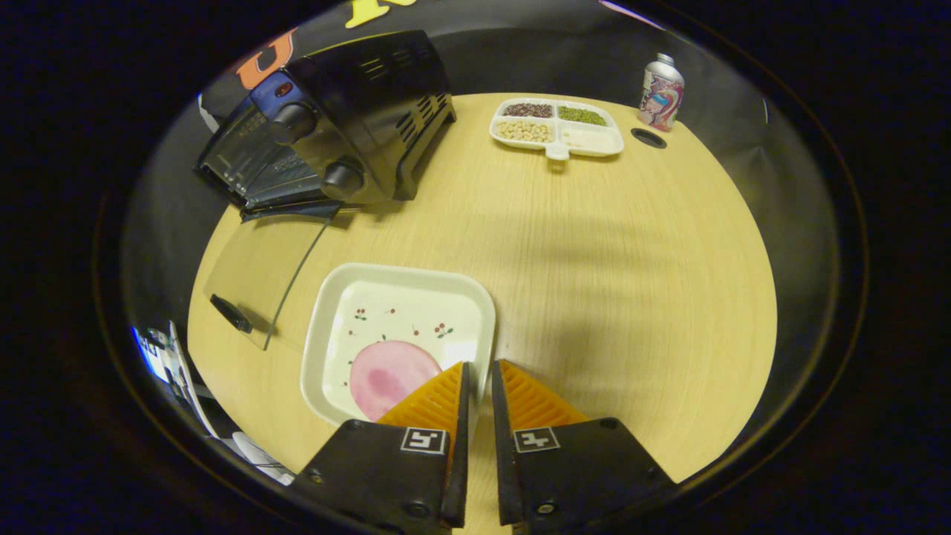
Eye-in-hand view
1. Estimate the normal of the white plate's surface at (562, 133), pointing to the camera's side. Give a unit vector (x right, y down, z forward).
(-0.18, -0.41, -0.90)
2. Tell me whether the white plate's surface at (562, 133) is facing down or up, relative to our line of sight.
Up.
